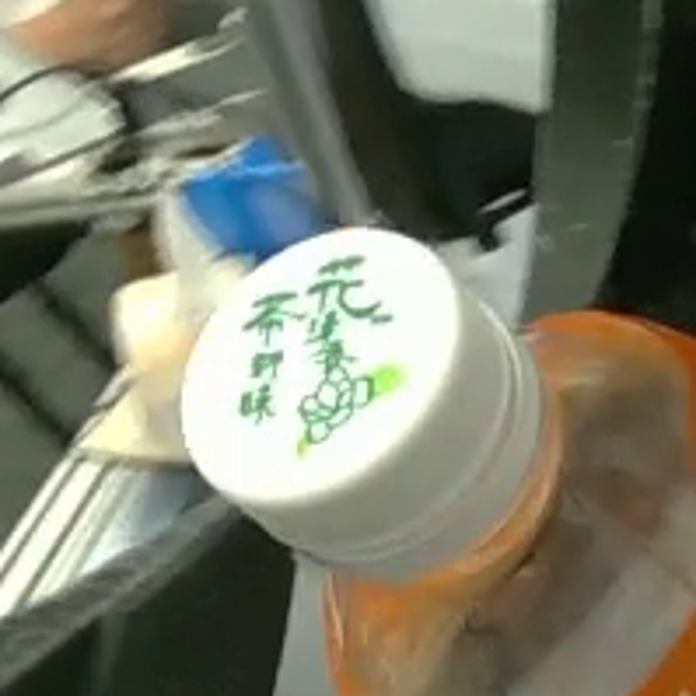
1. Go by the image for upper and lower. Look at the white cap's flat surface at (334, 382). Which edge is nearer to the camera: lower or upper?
the lower edge
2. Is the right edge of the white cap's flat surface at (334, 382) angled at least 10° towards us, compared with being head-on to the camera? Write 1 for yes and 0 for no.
1
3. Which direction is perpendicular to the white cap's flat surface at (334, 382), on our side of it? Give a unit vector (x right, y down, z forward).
x=-0.47, y=-0.42, z=-0.77
